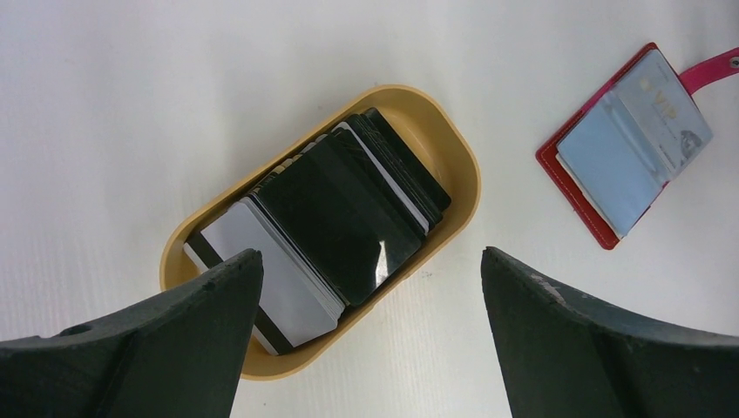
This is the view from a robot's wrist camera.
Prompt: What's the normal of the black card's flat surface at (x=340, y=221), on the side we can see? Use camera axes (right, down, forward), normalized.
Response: [0.25, -0.06, -0.97]

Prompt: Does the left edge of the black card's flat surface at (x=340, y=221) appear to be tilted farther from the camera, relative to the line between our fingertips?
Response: no

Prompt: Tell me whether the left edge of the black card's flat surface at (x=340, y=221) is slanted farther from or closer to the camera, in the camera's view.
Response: closer

